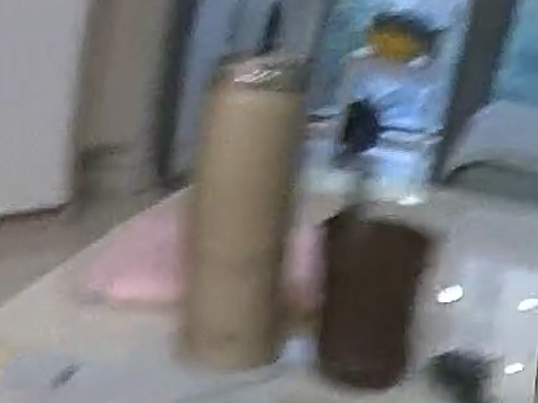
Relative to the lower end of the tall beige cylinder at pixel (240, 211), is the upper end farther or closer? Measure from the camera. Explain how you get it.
Ends: upper (262, 54); lower (230, 369)
Axis, lower to upper (right, down, forward): [0.08, -0.96, -0.28]
Result: Closer.
